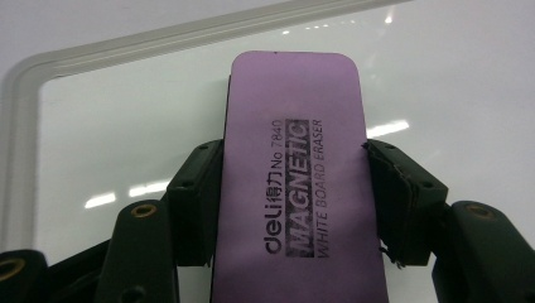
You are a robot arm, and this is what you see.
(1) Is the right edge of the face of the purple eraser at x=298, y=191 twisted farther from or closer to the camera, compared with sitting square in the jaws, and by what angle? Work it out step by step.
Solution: Normal (right, down, forward): [0.02, -0.40, -0.92]
Line between the fingertips: [1.00, 0.00, 0.00]
Result: Farther by 1 degree.
